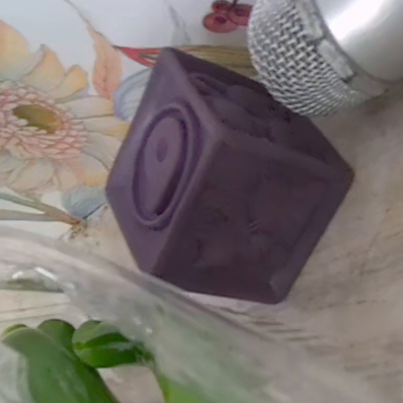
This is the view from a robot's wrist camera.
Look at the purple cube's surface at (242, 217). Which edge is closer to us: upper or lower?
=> the upper edge
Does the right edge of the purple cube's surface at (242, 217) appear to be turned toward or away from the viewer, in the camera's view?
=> away from the viewer
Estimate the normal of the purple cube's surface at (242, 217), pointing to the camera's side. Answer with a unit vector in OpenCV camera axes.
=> [0.28, 0.55, -0.79]
